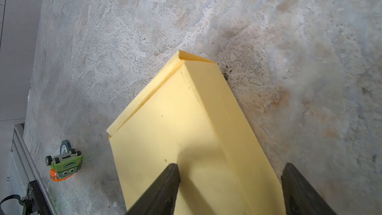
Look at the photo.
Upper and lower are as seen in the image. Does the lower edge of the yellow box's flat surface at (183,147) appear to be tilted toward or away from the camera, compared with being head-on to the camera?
away
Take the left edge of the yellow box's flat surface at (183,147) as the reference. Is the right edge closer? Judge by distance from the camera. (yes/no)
yes
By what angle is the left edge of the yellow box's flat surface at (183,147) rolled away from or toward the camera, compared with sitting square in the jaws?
away by 29 deg
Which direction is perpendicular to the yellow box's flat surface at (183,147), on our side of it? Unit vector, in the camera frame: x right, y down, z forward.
x=-0.65, y=0.16, z=-0.74
